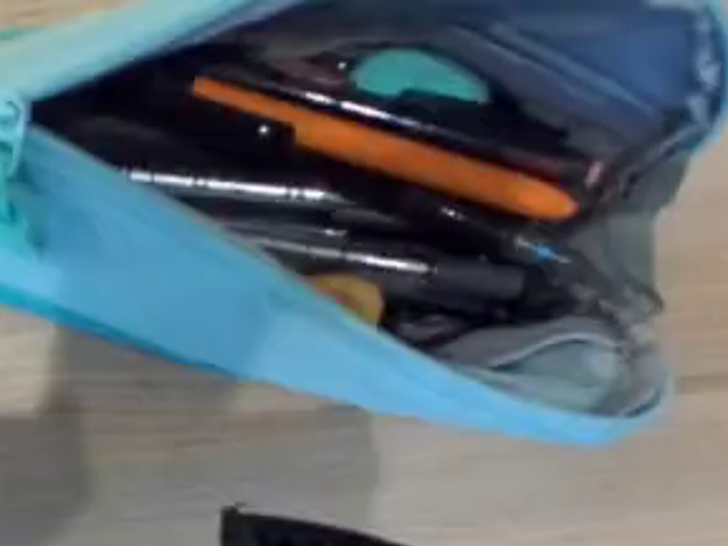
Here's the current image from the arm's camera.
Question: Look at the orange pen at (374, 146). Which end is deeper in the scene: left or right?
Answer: right

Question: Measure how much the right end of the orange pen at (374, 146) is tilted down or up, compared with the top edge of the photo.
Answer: down by 19 degrees

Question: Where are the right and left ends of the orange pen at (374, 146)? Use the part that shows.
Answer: (574, 216) and (191, 83)

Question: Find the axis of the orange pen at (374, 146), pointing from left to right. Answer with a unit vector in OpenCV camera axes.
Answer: x=0.86, y=0.32, z=0.39

